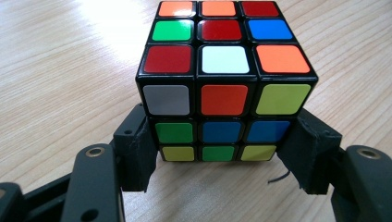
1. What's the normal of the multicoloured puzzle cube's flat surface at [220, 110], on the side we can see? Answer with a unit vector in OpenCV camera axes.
x=-0.02, y=0.71, z=-0.70
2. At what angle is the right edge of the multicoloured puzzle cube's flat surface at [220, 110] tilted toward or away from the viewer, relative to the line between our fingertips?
1° toward the viewer
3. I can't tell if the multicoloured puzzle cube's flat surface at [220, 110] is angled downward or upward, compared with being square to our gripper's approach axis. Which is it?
downward
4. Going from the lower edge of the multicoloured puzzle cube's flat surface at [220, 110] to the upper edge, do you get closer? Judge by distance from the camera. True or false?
true
